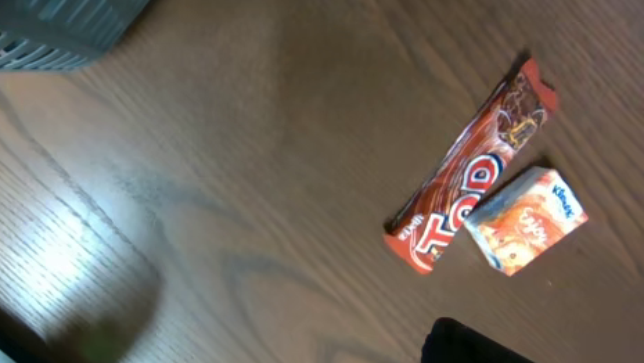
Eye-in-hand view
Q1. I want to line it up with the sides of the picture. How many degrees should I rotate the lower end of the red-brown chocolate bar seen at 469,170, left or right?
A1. Turn it 38° right

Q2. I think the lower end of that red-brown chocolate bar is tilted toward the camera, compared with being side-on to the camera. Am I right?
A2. Yes

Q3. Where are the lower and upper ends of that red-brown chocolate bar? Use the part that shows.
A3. 399,258 and 550,67

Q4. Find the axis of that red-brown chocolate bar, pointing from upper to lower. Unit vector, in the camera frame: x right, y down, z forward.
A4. x=-0.60, y=0.80, z=-0.10

